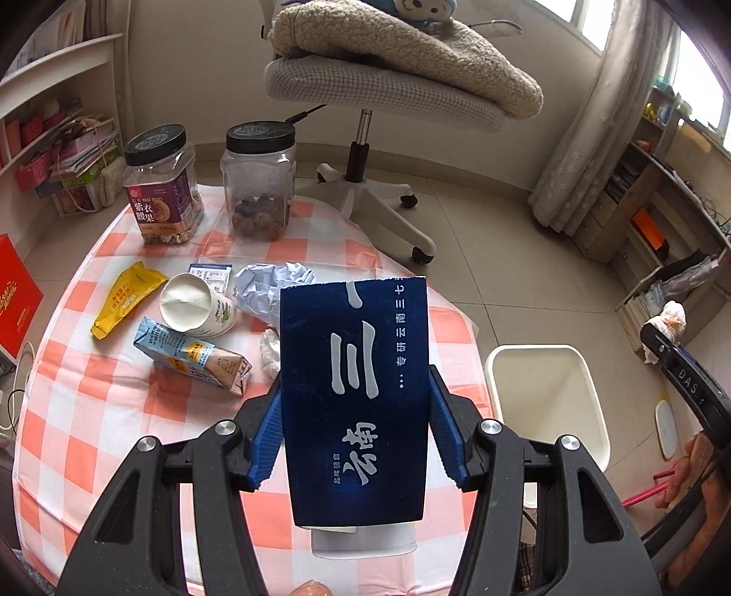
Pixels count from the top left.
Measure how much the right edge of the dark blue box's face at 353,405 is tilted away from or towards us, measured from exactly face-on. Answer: 0 deg
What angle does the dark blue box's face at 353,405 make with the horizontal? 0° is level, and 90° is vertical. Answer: 32 deg
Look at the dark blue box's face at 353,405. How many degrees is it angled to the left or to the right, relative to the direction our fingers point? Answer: 0 deg
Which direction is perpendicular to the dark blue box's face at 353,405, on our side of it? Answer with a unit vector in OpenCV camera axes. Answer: (0.04, -0.15, -0.99)
